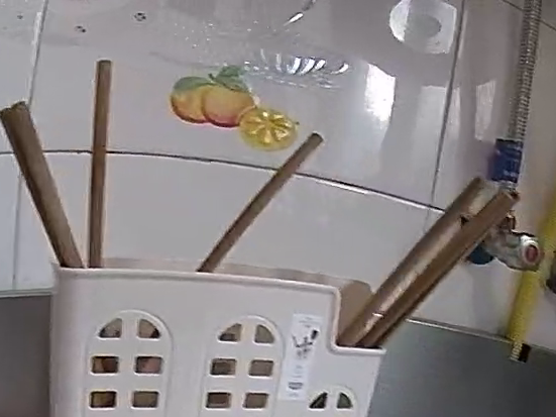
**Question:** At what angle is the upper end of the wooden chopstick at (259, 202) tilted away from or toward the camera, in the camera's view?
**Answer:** 3 degrees away

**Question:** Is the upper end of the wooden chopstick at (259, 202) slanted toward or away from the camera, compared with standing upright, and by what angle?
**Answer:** 2 degrees away

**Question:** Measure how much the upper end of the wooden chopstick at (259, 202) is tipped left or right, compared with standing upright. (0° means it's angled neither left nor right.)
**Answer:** 30 degrees right

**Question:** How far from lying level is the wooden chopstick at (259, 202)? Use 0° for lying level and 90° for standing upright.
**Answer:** 60 degrees

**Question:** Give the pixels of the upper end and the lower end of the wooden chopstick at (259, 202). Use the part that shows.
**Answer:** (320, 135) and (201, 273)

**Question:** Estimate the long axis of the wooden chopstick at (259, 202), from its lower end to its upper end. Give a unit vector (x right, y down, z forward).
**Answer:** (0.61, -0.79, 0.07)

